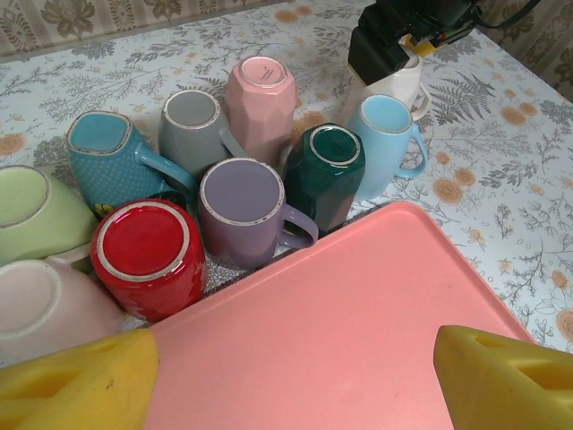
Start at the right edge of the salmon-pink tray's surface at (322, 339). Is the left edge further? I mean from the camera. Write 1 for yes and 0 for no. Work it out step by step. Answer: Normal (right, down, forward): [0.13, -0.50, -0.86]
Result: 0
